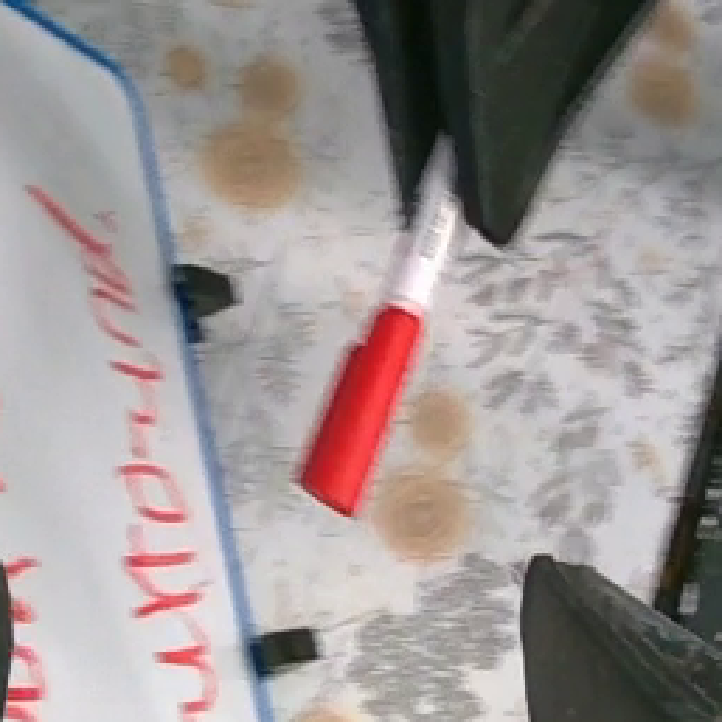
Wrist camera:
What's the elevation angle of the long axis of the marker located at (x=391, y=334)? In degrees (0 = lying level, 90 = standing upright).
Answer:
0°
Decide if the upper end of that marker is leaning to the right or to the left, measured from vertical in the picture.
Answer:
right
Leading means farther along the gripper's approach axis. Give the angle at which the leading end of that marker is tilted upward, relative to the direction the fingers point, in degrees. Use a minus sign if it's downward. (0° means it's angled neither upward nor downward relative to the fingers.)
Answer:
18
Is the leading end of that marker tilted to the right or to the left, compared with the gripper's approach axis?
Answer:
right
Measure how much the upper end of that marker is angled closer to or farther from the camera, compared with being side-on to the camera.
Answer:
27° farther
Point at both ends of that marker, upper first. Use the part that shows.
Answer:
(x=463, y=157) and (x=321, y=505)
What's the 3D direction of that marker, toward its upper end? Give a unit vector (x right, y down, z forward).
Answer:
[0.35, -0.84, 0.42]
